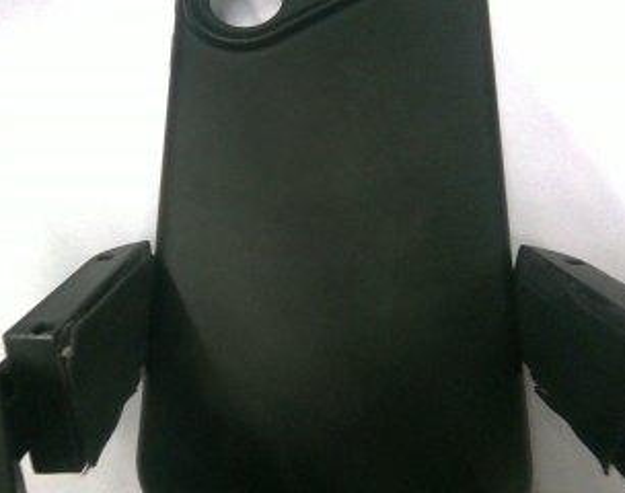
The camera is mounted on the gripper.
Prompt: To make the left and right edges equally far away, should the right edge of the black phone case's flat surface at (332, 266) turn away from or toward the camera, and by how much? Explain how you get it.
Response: Normal (right, down, forward): [0.01, -0.14, -0.99]
Result: Turn it 3 degrees toward the camera

